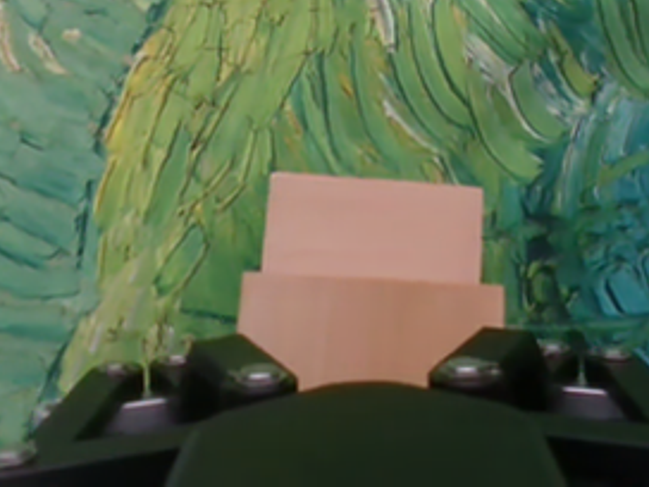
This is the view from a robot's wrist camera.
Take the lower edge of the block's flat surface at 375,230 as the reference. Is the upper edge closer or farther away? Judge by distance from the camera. farther away
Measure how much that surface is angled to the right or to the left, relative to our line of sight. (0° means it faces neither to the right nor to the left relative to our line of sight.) 4 degrees right
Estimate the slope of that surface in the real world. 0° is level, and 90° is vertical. 5 degrees
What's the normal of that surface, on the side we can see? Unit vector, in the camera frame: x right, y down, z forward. x=0.02, y=-0.19, z=-0.98
